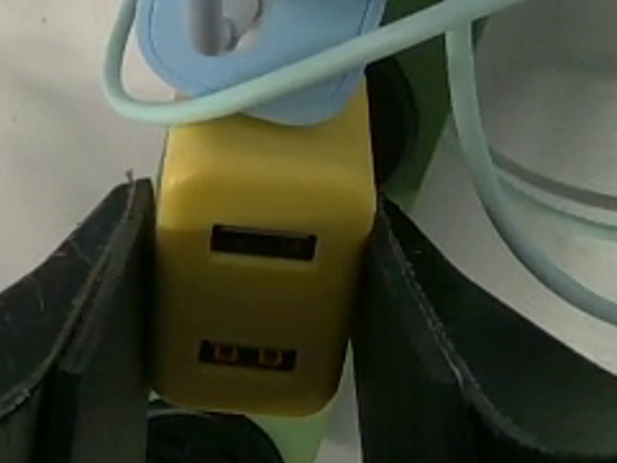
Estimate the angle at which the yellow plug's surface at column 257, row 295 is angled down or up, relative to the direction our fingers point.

23° up

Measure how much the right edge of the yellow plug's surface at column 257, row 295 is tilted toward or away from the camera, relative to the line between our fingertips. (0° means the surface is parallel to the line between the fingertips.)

2° toward the camera

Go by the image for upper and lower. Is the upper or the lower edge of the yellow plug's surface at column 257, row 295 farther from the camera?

The lower edge

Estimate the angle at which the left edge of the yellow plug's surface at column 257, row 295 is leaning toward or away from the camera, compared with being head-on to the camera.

3° away from the camera

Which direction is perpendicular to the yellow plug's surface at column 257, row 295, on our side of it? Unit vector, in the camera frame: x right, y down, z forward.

(0.00, 0.58, -0.82)

